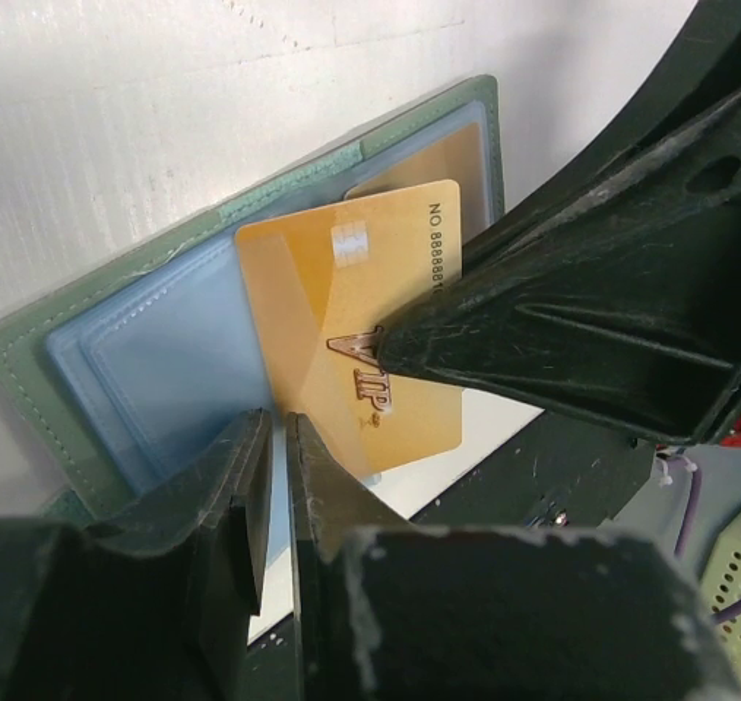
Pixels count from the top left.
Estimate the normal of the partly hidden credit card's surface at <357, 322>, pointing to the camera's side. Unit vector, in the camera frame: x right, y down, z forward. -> x=0.27, y=0.45, z=-0.85
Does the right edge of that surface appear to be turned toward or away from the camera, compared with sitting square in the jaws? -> away from the camera
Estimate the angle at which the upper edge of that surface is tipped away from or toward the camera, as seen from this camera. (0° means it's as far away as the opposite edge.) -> 25° toward the camera
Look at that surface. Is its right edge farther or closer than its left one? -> farther
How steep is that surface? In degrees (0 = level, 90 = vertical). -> 29°
